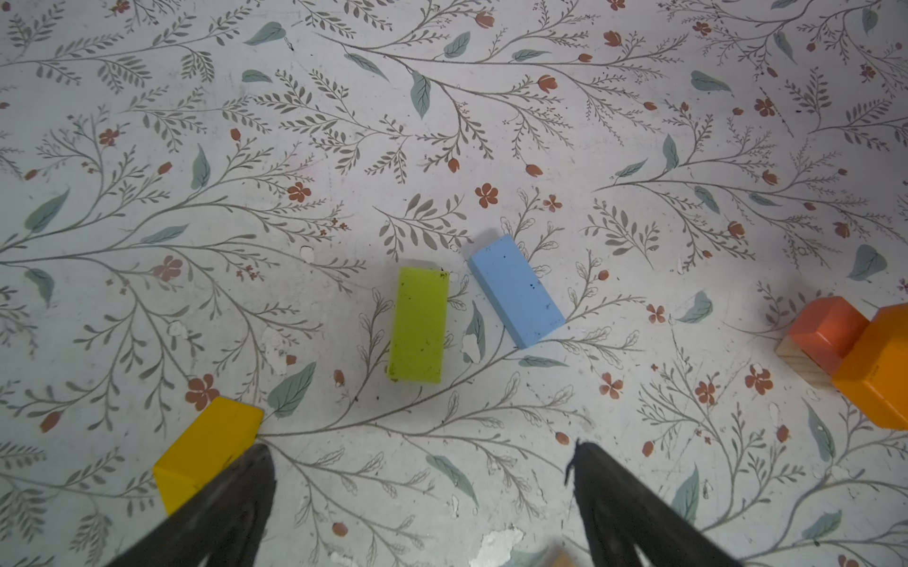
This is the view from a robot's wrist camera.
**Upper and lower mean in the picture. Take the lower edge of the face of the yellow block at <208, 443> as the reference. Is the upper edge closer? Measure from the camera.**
no

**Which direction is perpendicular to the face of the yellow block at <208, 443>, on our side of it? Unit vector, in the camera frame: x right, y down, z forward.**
[0.21, -0.85, -0.47]

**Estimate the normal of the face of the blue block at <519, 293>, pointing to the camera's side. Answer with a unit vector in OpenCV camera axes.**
[0.08, -0.26, -0.96]

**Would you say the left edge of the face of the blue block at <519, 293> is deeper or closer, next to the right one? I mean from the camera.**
closer

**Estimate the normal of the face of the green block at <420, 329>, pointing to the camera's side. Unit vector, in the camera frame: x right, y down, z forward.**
[0.10, -0.27, -0.96]

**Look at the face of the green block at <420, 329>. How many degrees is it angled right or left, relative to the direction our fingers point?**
1 deg right

